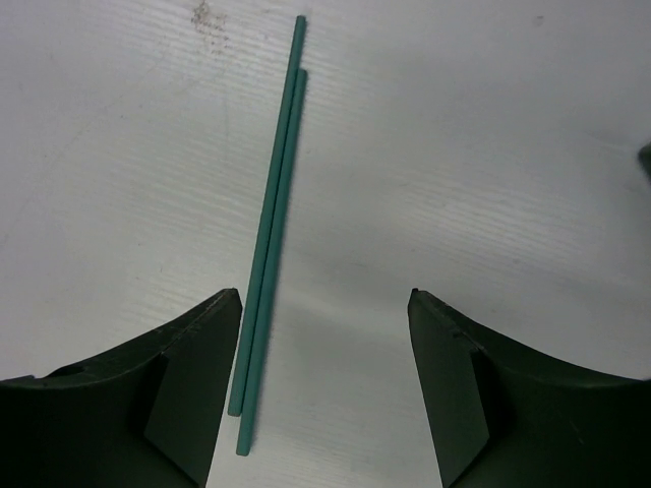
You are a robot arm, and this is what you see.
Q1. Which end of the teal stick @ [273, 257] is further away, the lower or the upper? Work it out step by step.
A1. Ends: upper [303, 69]; lower [243, 455]
Axis, lower to upper (right, down, forward): (0.17, -0.97, -0.17)
Result: lower

